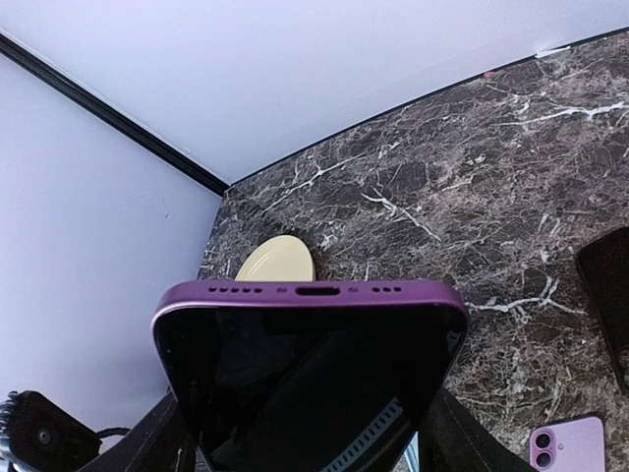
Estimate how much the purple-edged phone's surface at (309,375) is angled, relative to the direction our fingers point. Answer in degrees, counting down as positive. -4
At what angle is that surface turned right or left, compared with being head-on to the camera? 3 deg right
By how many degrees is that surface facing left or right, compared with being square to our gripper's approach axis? 2 deg right
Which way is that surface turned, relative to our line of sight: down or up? down
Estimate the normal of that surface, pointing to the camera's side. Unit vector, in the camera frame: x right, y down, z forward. (0.05, 0.37, -0.93)
